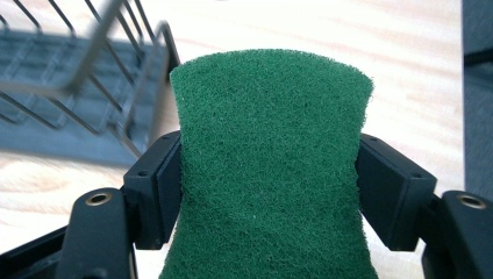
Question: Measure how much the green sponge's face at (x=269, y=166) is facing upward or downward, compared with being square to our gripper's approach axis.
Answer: up by 25°

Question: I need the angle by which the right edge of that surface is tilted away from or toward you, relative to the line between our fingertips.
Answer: toward by 1°

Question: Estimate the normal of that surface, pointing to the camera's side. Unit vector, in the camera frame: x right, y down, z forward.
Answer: (-0.02, -0.12, -0.99)

